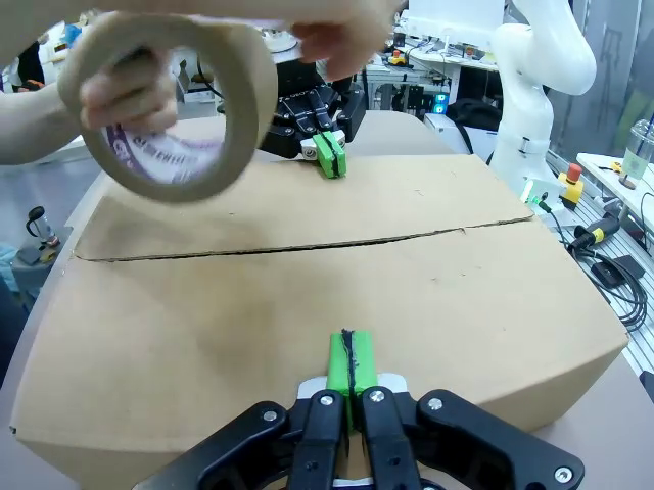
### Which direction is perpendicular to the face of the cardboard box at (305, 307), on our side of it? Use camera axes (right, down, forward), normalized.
(0.03, -0.78, -0.63)

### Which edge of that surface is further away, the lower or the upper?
Upper

